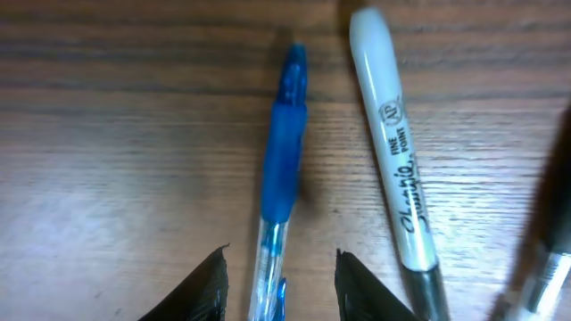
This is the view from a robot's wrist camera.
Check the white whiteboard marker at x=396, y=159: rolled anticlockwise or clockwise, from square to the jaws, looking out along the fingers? anticlockwise
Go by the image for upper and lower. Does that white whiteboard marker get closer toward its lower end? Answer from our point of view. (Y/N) N
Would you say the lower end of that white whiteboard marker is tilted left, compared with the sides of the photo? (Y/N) N
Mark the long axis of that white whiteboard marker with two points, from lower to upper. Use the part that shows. x=433, y=320 and x=360, y=10
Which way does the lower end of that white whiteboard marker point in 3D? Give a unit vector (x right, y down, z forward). (0.32, 0.89, 0.31)
